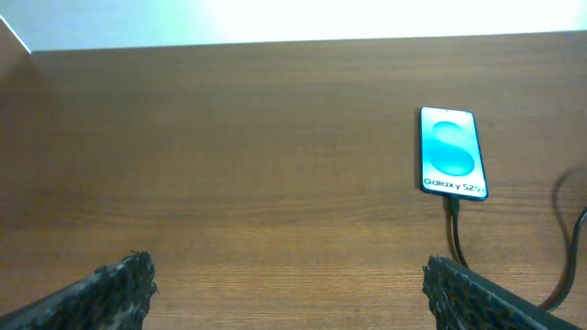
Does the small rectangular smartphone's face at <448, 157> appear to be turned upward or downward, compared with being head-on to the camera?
upward
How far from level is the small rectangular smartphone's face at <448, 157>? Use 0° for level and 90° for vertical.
2 degrees
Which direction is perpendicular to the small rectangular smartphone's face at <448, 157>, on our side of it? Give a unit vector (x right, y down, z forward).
[-0.07, -0.63, -0.77]
